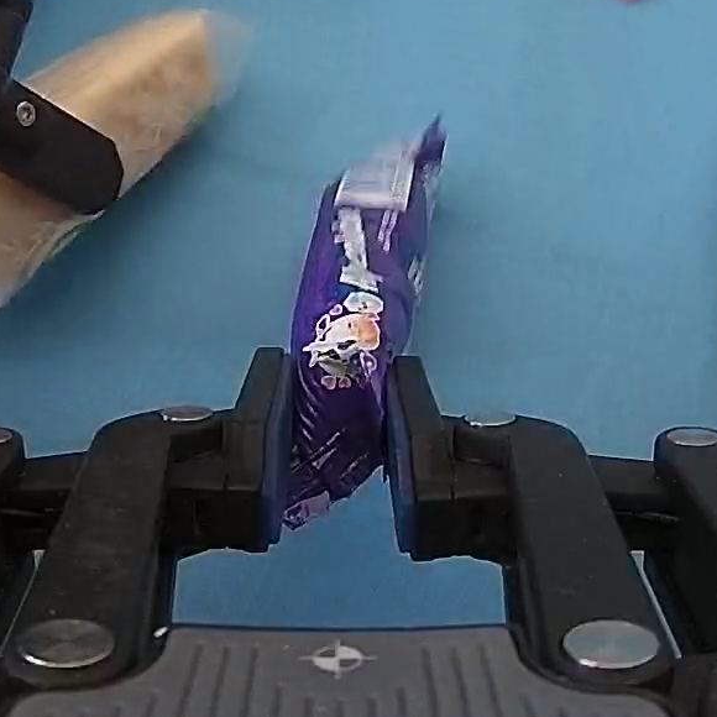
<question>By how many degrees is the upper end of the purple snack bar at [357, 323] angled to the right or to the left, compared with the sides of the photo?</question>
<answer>13 deg right</answer>
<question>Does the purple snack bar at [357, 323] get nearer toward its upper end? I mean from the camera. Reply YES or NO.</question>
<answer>NO</answer>
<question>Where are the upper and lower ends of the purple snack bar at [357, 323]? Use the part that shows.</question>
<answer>[403, 114] and [309, 531]</answer>
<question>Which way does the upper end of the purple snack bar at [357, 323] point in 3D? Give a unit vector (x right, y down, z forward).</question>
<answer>(0.15, -0.69, 0.71)</answer>
